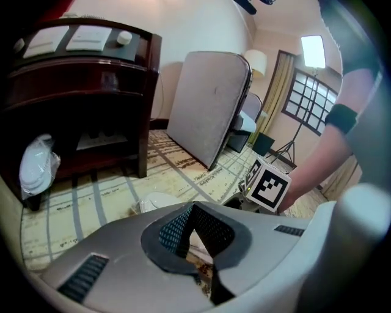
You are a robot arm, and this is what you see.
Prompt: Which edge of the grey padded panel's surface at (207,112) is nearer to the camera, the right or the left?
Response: right

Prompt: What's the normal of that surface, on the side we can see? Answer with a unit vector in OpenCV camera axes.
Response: (-0.68, 0.17, -0.71)

